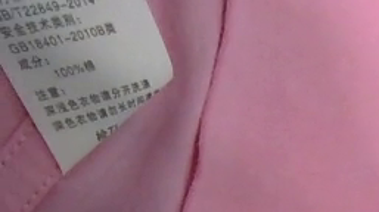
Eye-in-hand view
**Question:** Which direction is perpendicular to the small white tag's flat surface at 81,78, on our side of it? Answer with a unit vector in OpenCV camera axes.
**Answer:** [0.34, 0.10, -0.94]

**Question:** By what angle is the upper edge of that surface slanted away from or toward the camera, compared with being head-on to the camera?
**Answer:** toward by 4°

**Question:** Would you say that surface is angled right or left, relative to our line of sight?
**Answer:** right

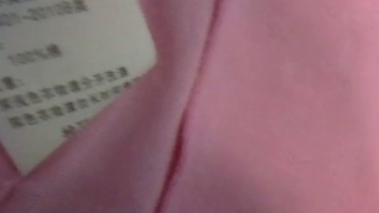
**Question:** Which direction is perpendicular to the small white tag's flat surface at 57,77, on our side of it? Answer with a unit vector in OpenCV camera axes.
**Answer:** [0.37, 0.27, -0.89]

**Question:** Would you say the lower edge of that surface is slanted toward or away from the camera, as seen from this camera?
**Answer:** away

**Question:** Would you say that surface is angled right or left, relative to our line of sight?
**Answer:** right

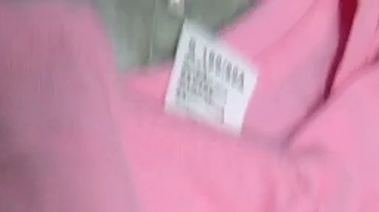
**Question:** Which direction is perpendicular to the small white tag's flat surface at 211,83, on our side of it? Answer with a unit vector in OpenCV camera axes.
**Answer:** [0.67, -0.24, -0.71]

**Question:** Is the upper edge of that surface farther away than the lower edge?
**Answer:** yes

